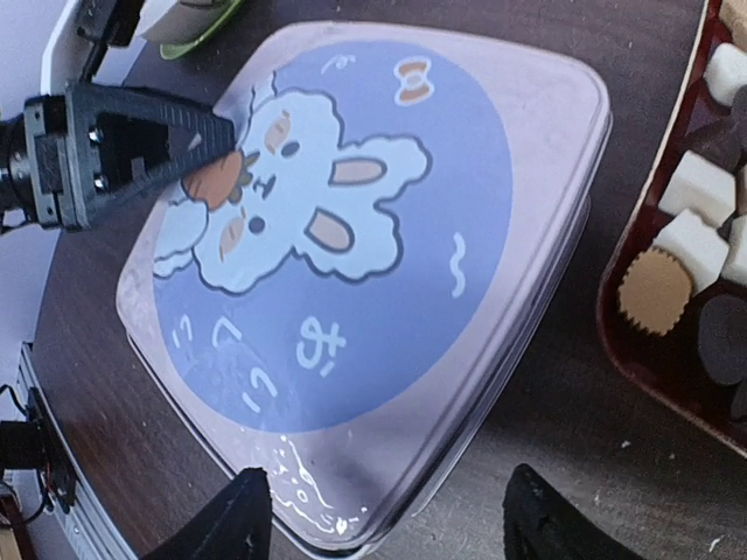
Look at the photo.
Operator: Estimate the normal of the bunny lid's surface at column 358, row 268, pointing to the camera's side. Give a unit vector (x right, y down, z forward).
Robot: x=-0.43, y=-0.25, z=-0.87
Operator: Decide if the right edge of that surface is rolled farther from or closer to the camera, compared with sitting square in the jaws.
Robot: closer to the camera
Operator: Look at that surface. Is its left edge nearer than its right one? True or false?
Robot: false
